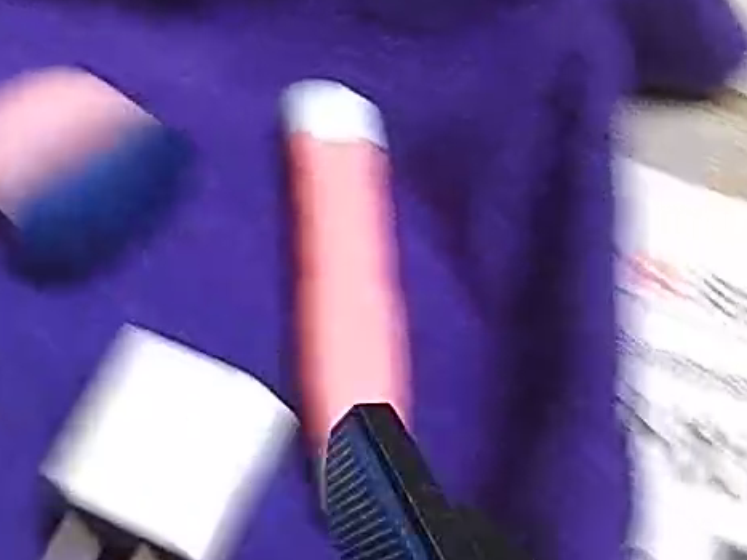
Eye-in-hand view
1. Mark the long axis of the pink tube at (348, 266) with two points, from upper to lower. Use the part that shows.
(332, 78) and (356, 454)
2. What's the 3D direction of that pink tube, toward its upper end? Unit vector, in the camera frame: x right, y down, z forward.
[-0.07, -0.89, 0.45]
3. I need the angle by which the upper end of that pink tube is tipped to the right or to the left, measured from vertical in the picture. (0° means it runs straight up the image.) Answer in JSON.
{"direction": "left", "degrees": 4}
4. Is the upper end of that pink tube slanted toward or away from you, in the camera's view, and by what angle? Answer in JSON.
{"direction": "away", "degrees": 29}
